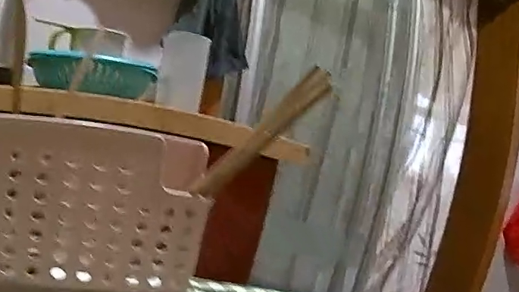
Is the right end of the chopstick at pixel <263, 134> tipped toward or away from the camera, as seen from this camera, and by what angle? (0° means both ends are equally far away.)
2 degrees toward the camera
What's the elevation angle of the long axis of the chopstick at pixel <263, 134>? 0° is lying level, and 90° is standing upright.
57 degrees
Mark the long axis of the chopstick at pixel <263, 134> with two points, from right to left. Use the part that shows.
<328, 73> and <197, 198>
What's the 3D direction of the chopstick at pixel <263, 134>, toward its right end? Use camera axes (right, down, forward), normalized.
[0.71, -0.70, -0.06]
